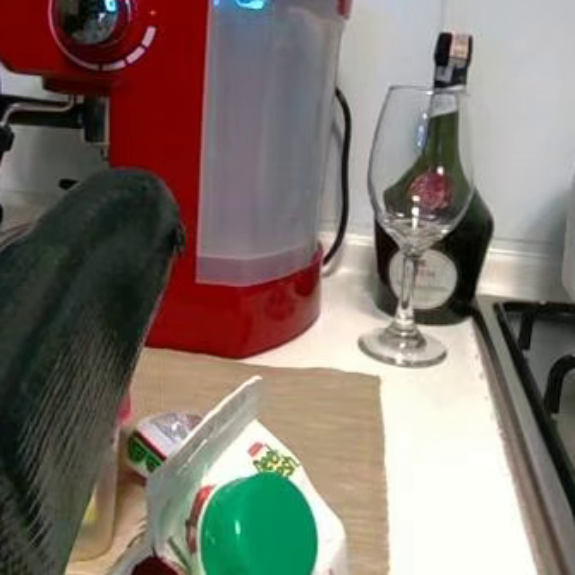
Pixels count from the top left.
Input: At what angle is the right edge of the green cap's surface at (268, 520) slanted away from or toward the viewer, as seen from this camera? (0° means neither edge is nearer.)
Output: Away by 40°
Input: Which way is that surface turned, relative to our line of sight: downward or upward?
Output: Up
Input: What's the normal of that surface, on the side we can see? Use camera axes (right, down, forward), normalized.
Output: x=0.64, y=-0.44, z=-0.63
